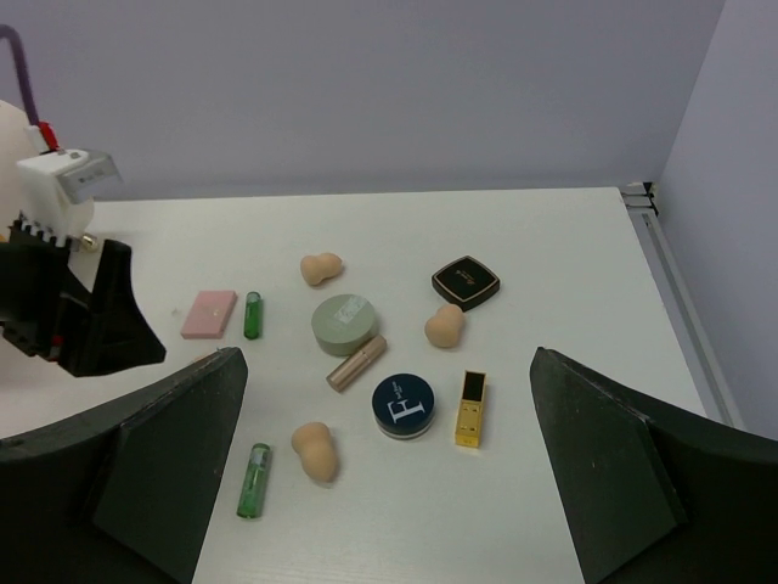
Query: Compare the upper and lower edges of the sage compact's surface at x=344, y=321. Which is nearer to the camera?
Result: Lower.
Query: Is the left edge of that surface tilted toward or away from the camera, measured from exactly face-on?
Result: Away.
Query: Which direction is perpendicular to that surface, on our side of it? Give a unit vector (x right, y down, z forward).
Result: x=-0.12, y=-0.66, z=-0.75
